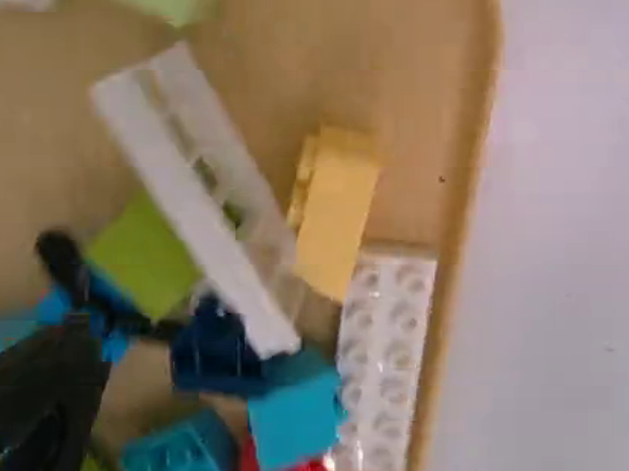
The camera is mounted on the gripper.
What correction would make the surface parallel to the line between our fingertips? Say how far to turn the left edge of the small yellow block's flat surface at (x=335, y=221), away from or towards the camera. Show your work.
Normal (right, down, forward): x=-0.05, y=0.45, z=-0.89
Line between the fingertips: x=0.99, y=0.00, z=-0.12
Result: Turn it away from the camera by 3 degrees.
